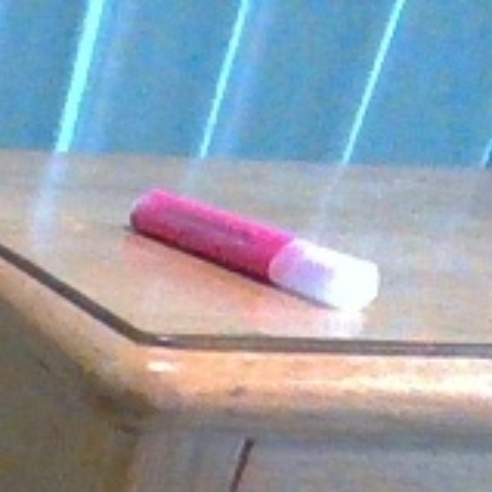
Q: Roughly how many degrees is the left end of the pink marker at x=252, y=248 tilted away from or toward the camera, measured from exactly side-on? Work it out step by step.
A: Ends: left x=135, y=204; right x=376, y=294
Axis, right to left (right, down, forward): [-0.54, -0.26, 0.80]
Result: away by 53 degrees
